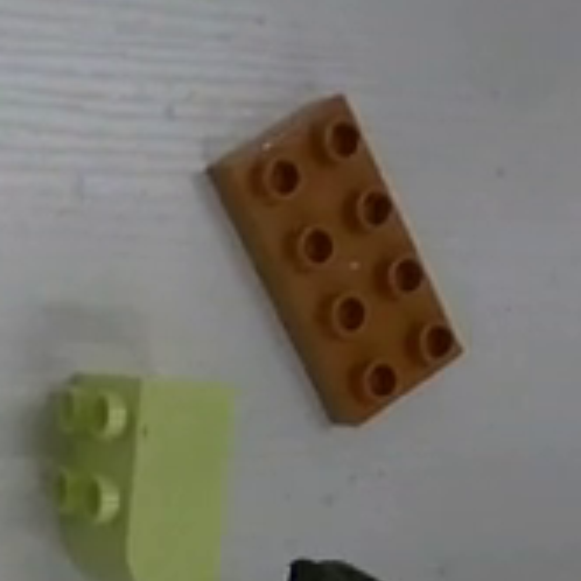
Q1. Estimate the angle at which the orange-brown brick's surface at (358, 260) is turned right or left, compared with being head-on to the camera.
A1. right by 32 degrees

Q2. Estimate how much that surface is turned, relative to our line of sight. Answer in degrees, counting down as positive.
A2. -1

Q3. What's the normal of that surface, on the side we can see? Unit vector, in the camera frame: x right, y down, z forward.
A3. x=0.49, y=0.00, z=-0.87

